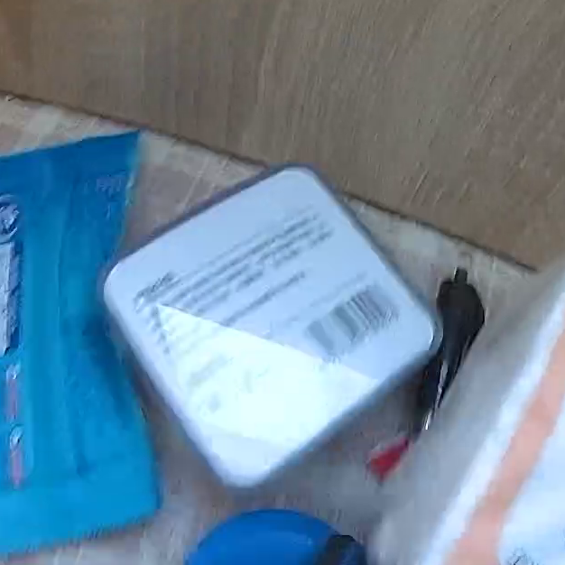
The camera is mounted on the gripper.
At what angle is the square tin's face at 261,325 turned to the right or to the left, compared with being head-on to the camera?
to the right by 5°
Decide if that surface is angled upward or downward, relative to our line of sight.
upward
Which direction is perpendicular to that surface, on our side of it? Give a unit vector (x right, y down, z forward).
[0.12, -0.44, -0.89]
